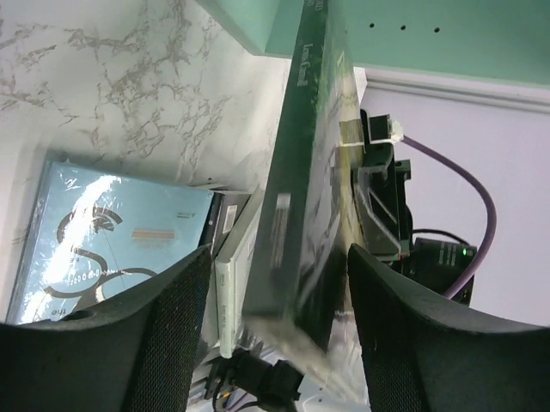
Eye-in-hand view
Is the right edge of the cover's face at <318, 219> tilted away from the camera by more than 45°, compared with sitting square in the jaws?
Yes

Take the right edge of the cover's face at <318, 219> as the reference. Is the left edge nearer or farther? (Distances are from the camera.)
Nearer

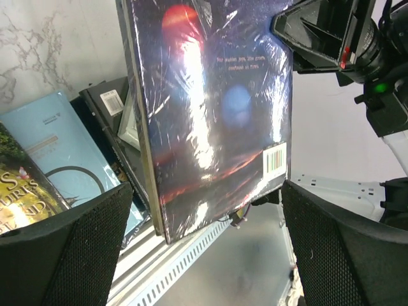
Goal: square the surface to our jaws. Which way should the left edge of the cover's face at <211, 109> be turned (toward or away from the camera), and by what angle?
Turn it 38° away from the camera

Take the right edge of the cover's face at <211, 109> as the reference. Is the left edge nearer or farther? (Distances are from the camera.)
Nearer

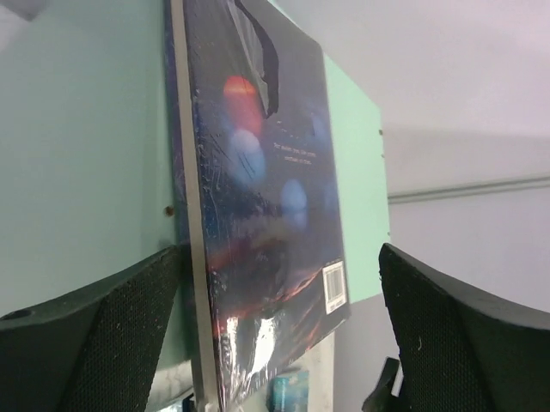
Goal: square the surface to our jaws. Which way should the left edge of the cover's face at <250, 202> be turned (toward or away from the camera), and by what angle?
Turn it 55° away from the camera

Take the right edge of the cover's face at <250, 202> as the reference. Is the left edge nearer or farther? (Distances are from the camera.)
Nearer

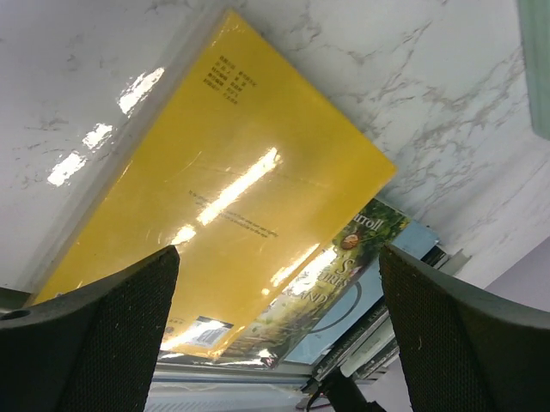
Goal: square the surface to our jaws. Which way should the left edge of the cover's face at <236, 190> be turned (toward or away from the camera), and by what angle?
Turn it 20° away from the camera

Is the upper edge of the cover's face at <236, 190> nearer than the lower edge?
Yes

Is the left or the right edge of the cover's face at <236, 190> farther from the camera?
Right

